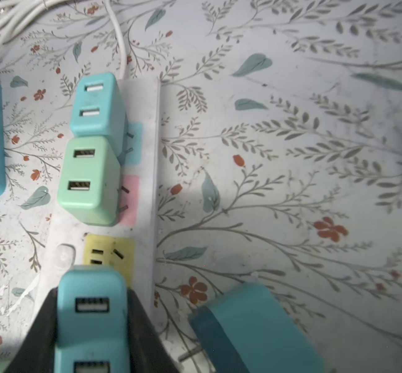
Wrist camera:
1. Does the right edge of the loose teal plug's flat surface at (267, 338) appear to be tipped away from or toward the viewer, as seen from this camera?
away
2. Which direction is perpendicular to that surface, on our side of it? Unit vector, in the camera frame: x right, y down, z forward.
x=0.18, y=-0.36, z=-0.91
